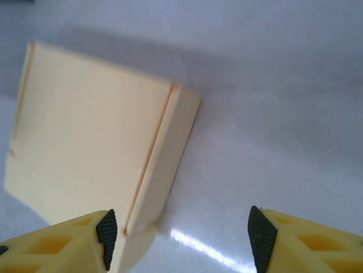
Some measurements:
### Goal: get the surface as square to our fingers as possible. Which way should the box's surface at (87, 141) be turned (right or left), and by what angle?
Turn it 28 degrees right

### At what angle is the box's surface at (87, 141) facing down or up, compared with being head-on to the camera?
1 degree up

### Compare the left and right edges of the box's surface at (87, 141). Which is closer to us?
Right

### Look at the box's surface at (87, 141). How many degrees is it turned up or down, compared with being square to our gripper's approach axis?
28 degrees up

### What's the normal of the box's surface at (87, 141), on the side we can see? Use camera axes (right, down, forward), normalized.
x=-0.42, y=-0.02, z=-0.91

